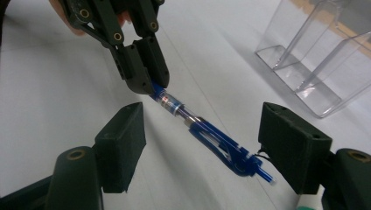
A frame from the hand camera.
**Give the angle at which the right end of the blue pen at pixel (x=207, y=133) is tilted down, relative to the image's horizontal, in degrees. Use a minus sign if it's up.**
39

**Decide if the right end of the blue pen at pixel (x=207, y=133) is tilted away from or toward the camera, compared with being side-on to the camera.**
Toward the camera.

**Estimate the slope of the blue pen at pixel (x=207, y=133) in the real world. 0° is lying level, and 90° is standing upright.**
7 deg.

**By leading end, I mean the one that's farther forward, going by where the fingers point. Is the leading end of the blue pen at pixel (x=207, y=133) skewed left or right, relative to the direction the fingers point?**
Left.

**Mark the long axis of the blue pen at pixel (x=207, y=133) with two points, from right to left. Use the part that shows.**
(x=271, y=186) and (x=150, y=86)

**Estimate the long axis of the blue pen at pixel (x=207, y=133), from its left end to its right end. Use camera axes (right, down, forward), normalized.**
[0.71, 0.56, -0.43]

